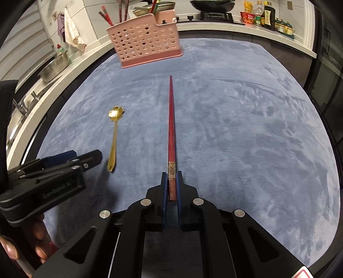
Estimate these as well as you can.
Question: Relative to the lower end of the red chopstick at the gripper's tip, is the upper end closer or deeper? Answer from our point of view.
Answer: deeper

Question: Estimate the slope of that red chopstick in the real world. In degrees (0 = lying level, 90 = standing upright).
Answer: 5°

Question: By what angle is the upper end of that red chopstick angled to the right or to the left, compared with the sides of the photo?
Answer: left by 1°

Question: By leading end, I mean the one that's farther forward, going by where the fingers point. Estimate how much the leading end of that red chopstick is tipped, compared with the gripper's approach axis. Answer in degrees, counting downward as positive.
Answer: -38

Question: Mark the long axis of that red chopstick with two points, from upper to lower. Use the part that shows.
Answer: column 171, row 75 and column 172, row 201

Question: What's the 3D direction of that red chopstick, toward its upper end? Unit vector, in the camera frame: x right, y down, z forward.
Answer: (-0.01, -0.77, 0.63)

